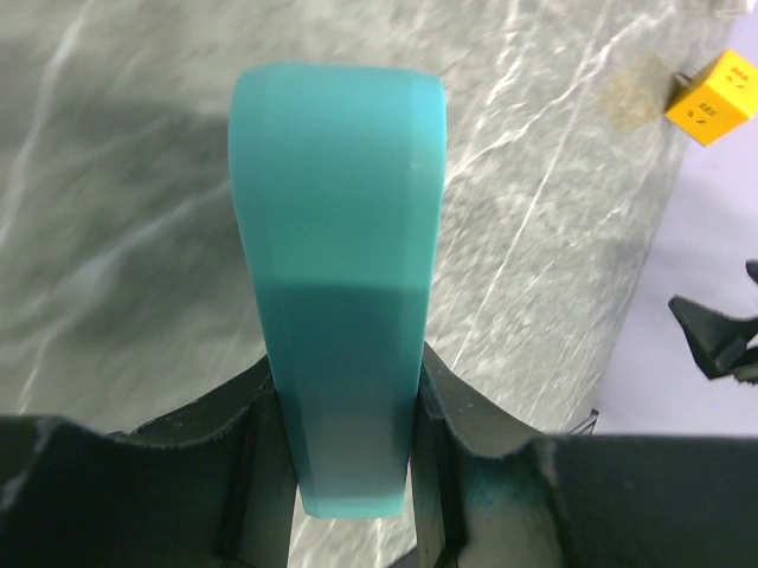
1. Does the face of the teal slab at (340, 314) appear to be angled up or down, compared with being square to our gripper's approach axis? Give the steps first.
Normal (right, down, forward): [0.05, 0.63, -0.77]
Fingers: [0.01, -0.77, 0.64]
Result: up
